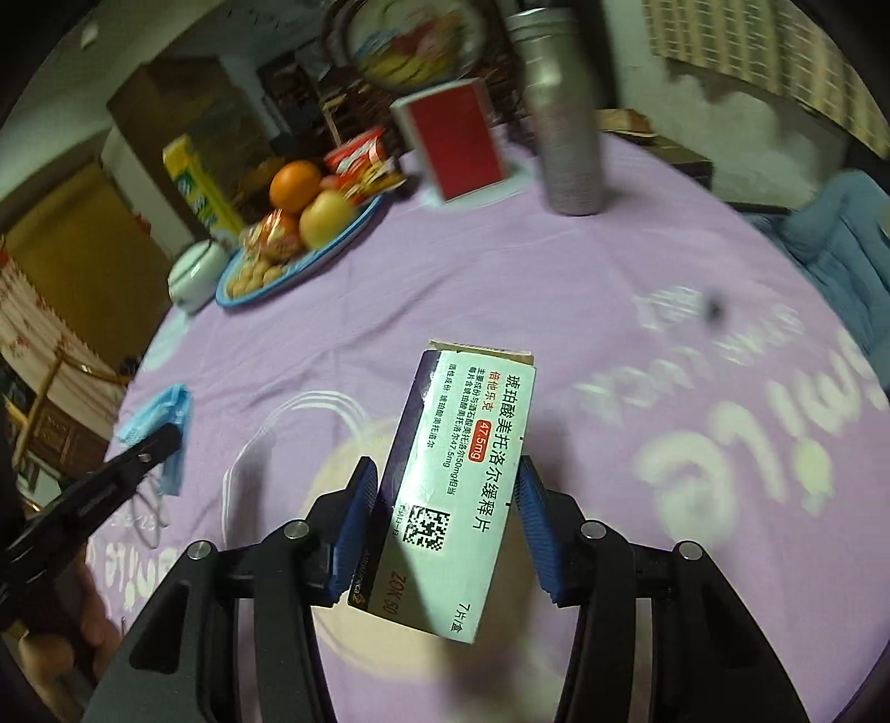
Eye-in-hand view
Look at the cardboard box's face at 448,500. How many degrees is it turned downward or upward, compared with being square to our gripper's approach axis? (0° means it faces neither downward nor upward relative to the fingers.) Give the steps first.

Normal (right, down, forward): x=-0.11, y=-0.50, z=-0.86
Fingers: x=0.00, y=-0.20, z=0.98
Result: 42° upward

